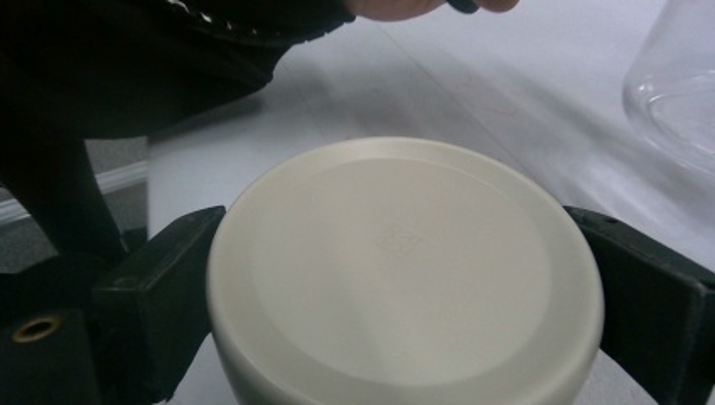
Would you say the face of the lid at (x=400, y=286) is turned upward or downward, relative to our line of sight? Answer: Up
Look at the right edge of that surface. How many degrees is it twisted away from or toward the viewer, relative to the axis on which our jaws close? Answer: 0°
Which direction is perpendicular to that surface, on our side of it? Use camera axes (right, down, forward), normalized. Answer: [0.01, -0.68, -0.73]
